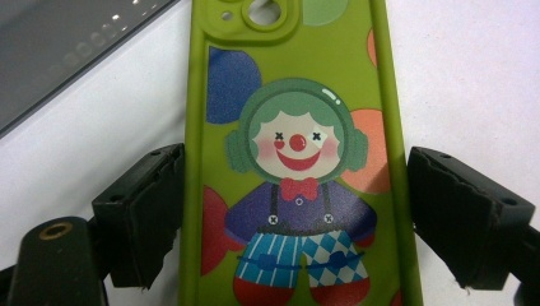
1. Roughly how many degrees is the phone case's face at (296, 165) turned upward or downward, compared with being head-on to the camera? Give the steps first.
Normal (right, down, forward): (0.03, -0.22, -0.98)
Result: 10 degrees up.
